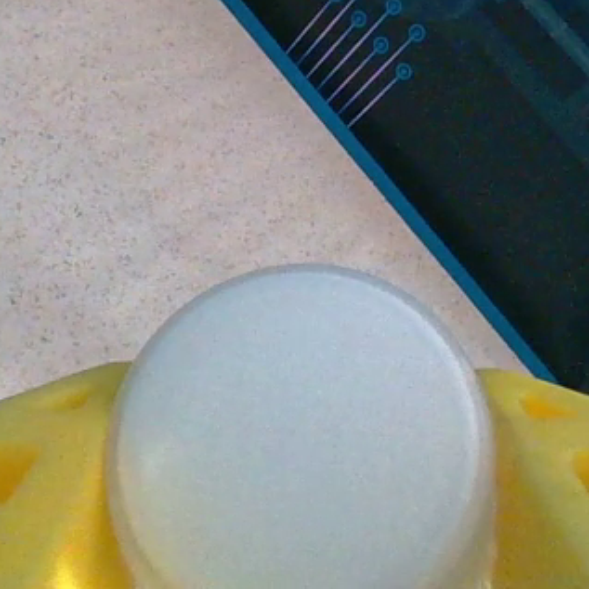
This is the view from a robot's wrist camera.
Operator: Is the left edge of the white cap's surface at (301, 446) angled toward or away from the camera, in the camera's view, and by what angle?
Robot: 2 degrees toward.
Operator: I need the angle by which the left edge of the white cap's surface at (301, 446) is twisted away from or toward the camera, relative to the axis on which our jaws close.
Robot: 2 degrees toward.
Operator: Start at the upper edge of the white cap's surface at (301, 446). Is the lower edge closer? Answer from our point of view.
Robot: Yes.
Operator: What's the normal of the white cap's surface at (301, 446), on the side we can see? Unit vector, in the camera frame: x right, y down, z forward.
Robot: (0.02, -0.50, -0.87)
